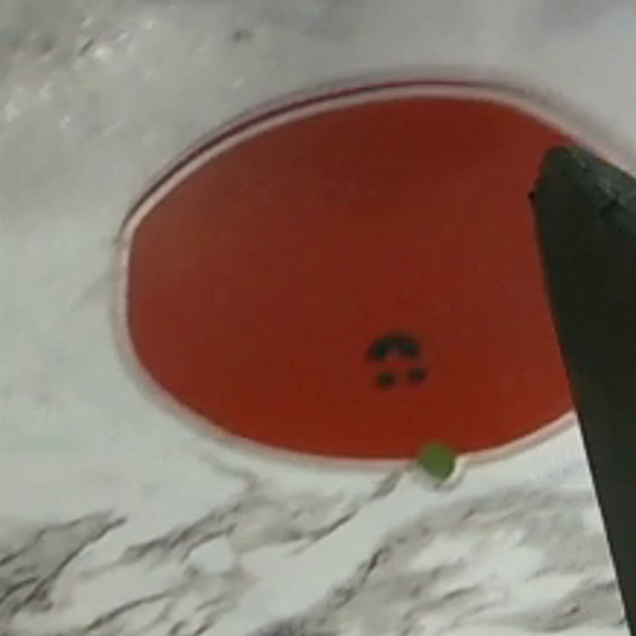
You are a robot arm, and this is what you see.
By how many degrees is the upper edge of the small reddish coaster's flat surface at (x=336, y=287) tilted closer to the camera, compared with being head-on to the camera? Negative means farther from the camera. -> 40
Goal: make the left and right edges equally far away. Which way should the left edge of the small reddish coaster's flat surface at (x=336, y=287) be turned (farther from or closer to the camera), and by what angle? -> Turn it farther from the camera by 7 degrees
